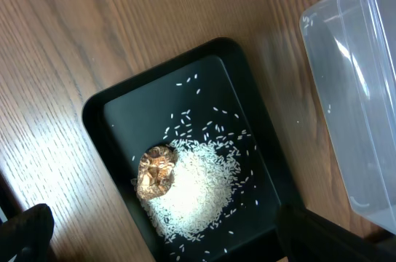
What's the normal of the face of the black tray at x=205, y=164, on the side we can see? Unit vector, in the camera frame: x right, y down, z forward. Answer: x=0.24, y=0.11, z=-0.96
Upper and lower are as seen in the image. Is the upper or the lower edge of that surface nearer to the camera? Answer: The upper edge.
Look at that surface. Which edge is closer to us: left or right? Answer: The left edge.
